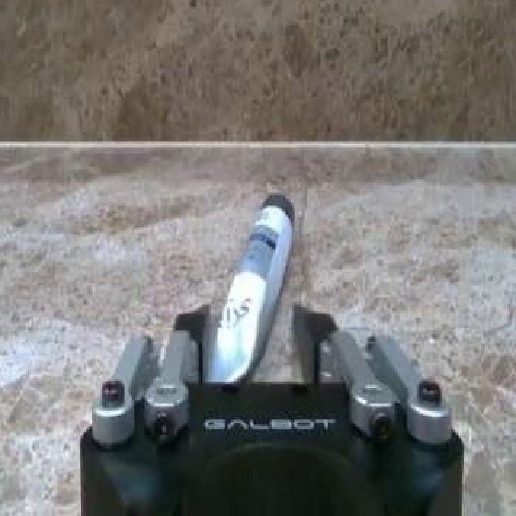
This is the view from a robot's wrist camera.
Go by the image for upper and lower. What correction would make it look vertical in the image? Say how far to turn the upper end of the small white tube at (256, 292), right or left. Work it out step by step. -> Ends: upper (284, 196); lower (226, 392)
Result: Turn it left by 16 deg
